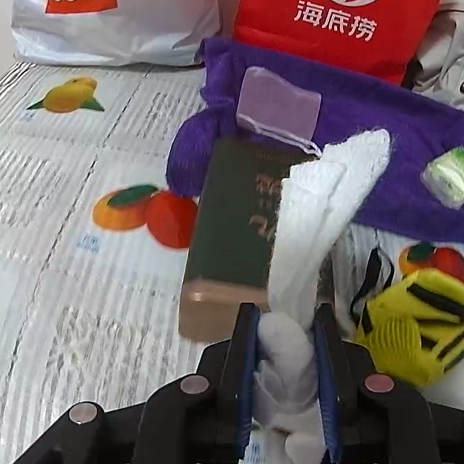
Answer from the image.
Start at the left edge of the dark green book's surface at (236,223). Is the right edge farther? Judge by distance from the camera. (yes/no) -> Yes
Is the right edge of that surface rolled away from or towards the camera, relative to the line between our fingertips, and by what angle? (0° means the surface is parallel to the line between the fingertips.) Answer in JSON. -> {"direction": "away", "degrees": 11}
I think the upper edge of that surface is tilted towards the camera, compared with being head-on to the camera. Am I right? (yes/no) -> No
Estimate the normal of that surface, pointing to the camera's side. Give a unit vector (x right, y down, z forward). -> x=0.10, y=-0.58, z=-0.81
